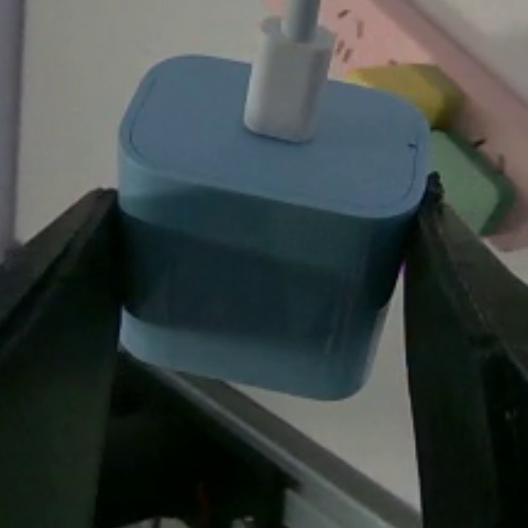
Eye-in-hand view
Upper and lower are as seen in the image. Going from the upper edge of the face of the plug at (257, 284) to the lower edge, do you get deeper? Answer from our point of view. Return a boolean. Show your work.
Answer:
Normal (right, down, forward): x=-0.20, y=0.69, z=-0.70
Result: True
